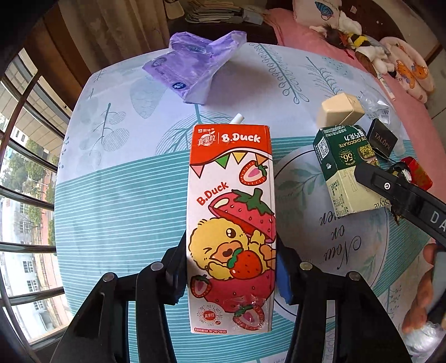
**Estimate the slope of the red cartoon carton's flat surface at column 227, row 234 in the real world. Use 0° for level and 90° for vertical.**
3°

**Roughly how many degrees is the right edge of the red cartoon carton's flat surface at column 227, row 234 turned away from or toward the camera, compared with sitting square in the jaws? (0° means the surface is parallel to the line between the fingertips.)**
away from the camera by 1°

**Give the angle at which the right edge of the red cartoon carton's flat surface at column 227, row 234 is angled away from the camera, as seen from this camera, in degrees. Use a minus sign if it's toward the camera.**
1

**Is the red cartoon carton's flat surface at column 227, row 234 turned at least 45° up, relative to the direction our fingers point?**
no

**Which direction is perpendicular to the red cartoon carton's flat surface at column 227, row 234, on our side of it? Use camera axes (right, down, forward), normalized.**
[-0.01, -0.30, -0.95]

